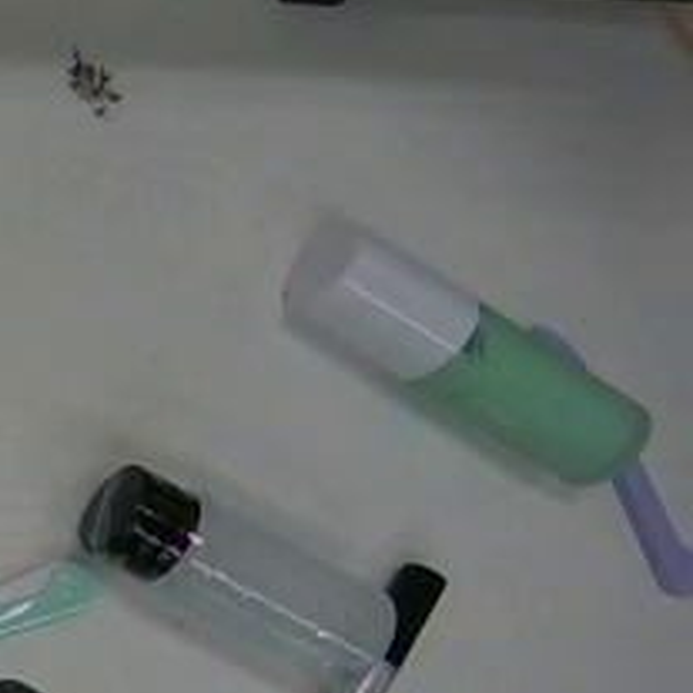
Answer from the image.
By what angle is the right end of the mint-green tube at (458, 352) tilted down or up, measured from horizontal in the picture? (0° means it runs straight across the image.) 33° down.
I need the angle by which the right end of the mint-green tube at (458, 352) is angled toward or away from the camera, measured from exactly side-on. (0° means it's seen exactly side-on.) 31° away.
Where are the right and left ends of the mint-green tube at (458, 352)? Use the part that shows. (633, 464) and (300, 251)
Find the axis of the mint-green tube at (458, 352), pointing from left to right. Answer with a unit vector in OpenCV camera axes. (0.71, 0.52, 0.47)
